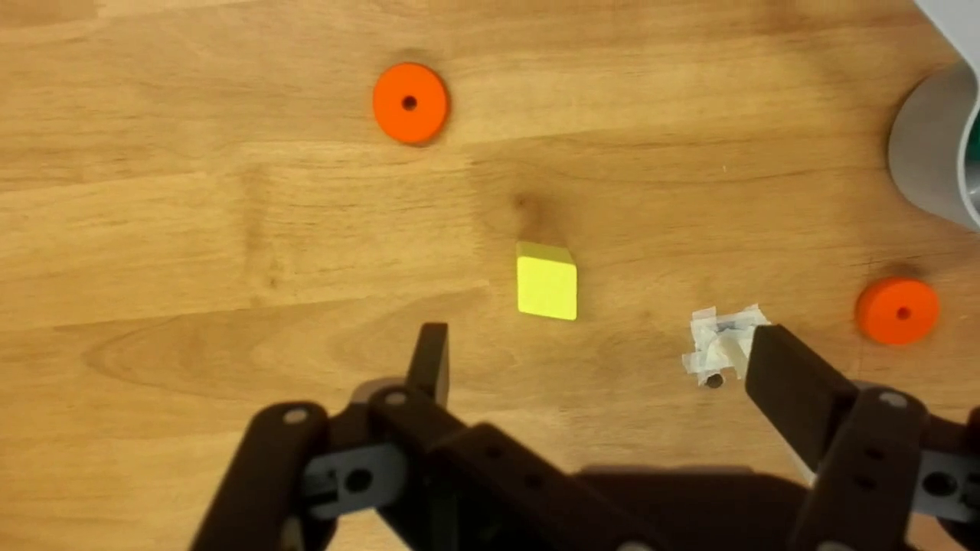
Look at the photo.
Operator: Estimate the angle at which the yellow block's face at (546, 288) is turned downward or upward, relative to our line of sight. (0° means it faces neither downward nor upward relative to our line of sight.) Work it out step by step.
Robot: Normal (right, down, forward): [-0.05, 0.28, -0.96]
Result: 18 degrees down
